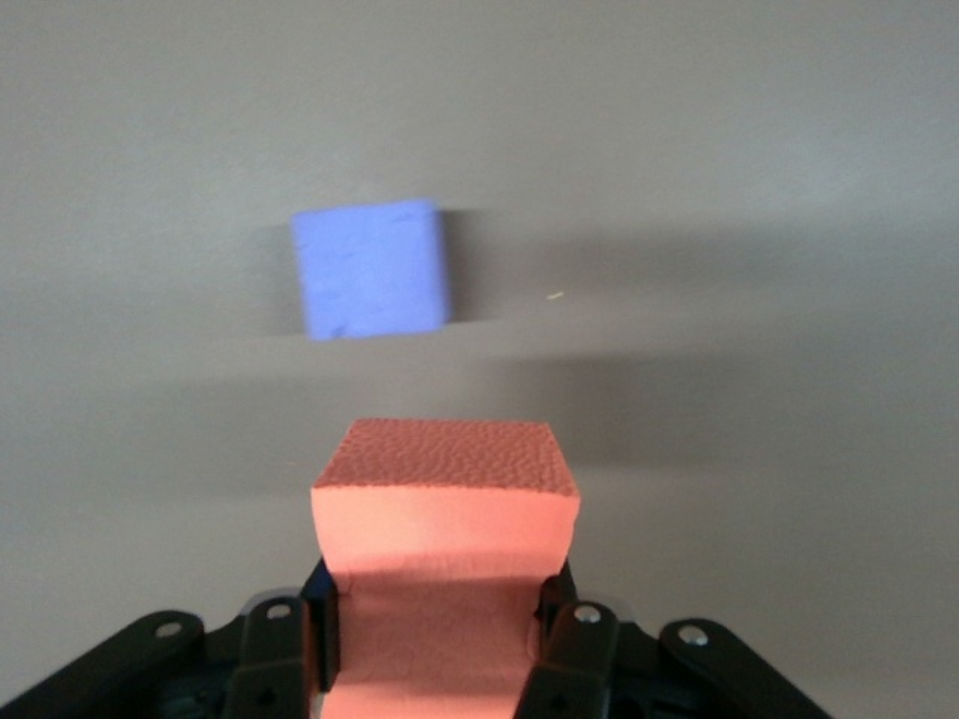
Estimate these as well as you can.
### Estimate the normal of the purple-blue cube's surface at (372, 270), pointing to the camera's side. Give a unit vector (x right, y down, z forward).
x=0.01, y=0.21, z=-0.98

